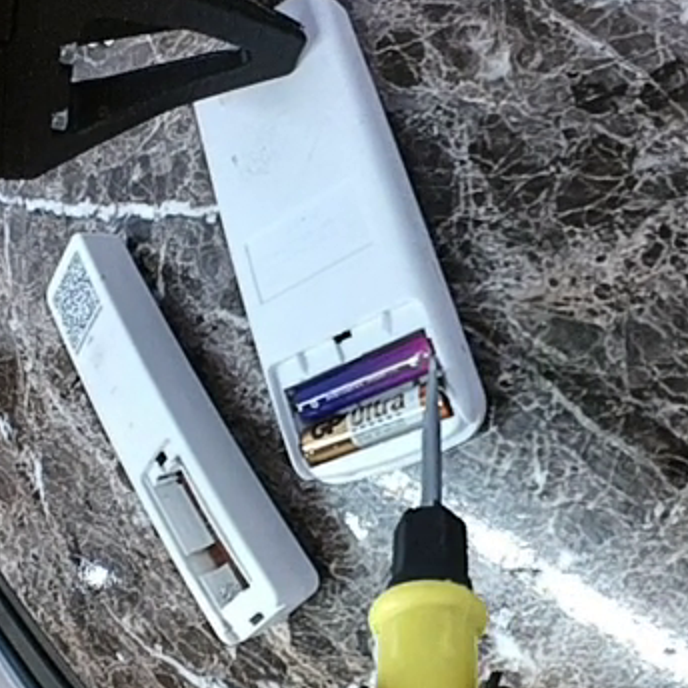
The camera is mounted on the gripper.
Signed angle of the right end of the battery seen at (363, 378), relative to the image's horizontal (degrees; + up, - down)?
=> 22
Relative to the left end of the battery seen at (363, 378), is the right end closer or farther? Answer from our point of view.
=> closer
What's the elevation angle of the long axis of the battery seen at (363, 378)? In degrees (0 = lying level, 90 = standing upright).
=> 2°
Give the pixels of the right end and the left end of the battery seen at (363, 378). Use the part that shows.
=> (433, 349) and (294, 407)
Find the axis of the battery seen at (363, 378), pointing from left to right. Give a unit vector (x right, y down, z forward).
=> (0.77, -0.35, -0.54)
